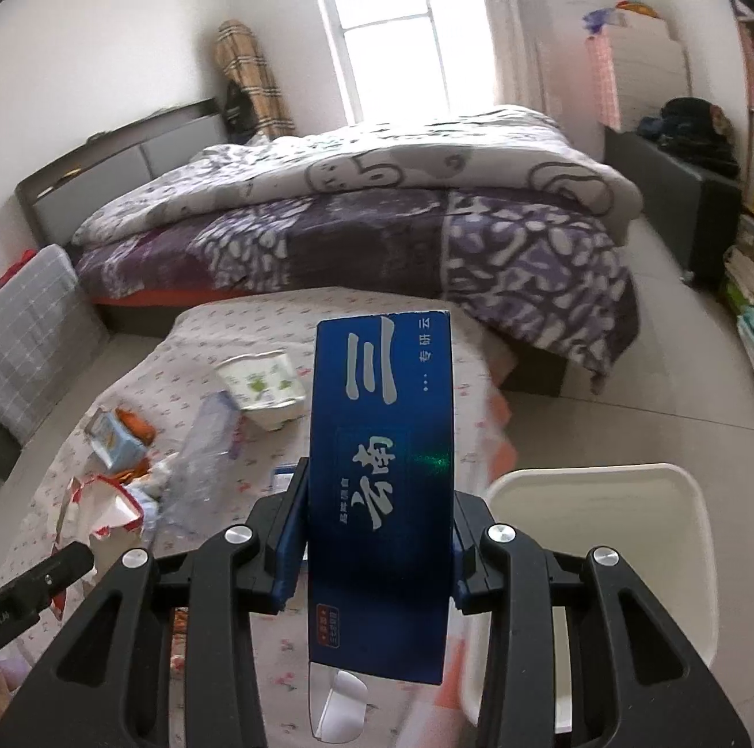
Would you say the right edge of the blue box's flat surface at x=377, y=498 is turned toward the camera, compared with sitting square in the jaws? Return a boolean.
true

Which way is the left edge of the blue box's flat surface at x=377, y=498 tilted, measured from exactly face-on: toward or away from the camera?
away from the camera

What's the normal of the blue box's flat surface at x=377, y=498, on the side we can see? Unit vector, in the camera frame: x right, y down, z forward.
(-0.27, -0.22, -0.94)

